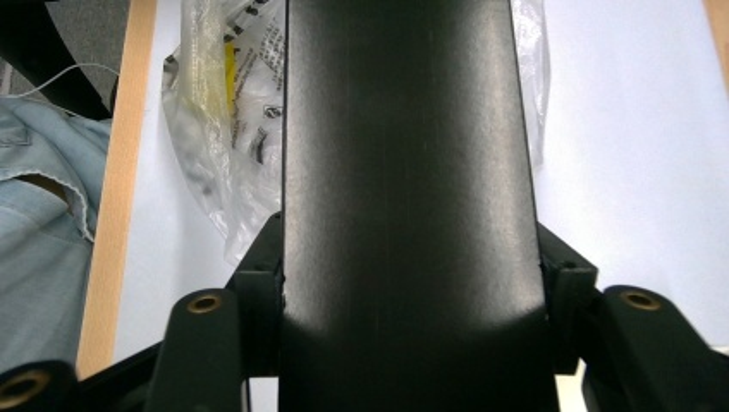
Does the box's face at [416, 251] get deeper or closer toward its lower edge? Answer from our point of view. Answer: closer
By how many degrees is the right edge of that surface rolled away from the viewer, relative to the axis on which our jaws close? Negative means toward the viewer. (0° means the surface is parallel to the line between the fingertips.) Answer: 0
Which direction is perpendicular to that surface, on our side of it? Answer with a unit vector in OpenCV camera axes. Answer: x=0.01, y=-0.30, z=-0.95
